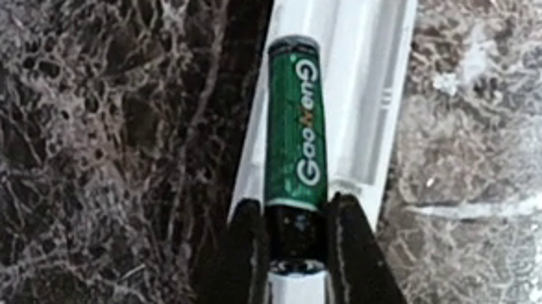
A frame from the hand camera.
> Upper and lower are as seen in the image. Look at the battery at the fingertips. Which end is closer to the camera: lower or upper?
The lower end.
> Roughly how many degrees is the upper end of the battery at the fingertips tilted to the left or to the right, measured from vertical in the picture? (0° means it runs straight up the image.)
0 deg.
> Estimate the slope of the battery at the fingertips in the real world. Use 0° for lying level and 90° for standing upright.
26 deg.
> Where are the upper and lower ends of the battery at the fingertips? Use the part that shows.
(x=296, y=36) and (x=294, y=273)
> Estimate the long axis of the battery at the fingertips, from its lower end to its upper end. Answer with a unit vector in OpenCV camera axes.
x=0.03, y=-0.94, z=0.34
